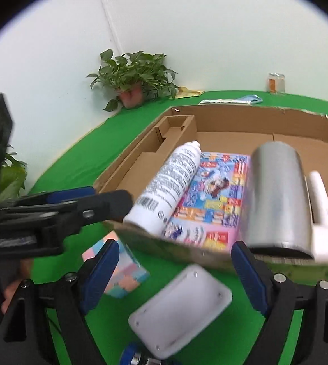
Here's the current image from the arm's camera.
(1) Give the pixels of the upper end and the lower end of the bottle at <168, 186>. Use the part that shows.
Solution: <196, 141> and <139, 232>
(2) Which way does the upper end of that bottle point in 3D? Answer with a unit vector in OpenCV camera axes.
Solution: x=0.46, y=-0.70, z=0.54
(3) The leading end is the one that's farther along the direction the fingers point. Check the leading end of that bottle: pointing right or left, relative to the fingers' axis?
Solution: right
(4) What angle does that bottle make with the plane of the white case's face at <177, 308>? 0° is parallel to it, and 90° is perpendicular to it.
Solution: 2°
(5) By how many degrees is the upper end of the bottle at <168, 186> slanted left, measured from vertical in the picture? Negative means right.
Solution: -32
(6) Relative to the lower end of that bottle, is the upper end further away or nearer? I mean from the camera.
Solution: further away
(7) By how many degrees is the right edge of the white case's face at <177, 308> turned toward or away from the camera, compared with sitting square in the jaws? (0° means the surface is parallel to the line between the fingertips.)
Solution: 13° toward
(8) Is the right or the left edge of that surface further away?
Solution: left
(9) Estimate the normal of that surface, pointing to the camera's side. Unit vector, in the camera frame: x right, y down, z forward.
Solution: x=-0.26, y=-0.72, z=-0.64
